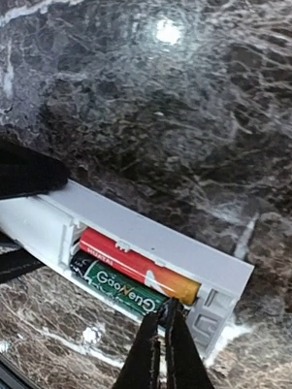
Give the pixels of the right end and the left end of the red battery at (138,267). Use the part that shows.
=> (197,295) and (81,237)
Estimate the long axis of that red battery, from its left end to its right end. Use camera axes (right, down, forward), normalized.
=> (0.85, 0.36, -0.38)
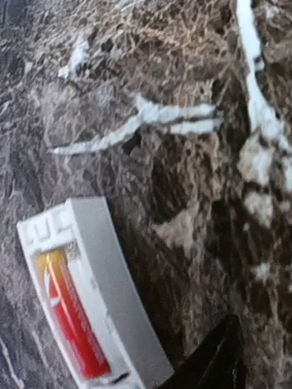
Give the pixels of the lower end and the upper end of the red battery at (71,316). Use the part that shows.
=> (100,377) and (47,252)
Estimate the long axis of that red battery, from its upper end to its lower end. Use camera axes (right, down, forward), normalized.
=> (0.30, 0.95, -0.11)
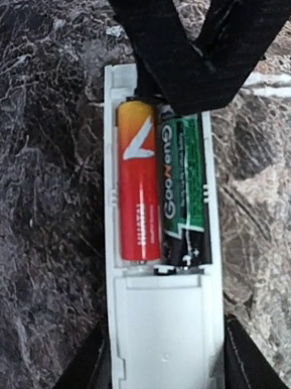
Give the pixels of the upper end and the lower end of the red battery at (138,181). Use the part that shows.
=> (134,101) and (143,261)
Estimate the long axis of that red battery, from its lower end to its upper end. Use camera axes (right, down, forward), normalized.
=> (-0.06, -0.99, 0.11)
